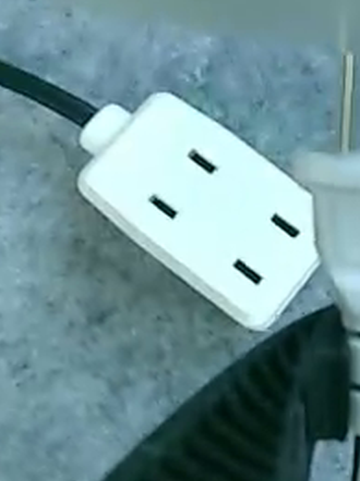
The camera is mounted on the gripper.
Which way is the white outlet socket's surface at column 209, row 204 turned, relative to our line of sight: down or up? Up
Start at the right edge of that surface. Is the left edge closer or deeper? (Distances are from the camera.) Deeper
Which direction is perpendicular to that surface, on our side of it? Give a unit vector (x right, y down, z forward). x=-0.17, y=-0.19, z=-0.97
